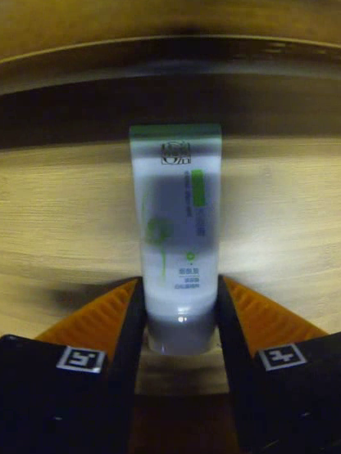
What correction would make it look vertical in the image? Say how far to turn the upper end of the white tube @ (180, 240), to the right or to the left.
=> Turn it 2° to the right.
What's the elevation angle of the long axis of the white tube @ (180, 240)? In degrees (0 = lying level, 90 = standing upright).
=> 7°.
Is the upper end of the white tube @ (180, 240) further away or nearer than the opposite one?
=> Nearer.
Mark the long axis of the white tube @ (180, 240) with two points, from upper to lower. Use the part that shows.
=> (176, 124) and (183, 355)
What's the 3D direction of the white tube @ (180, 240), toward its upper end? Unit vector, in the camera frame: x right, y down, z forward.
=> x=-0.03, y=-0.96, z=-0.26
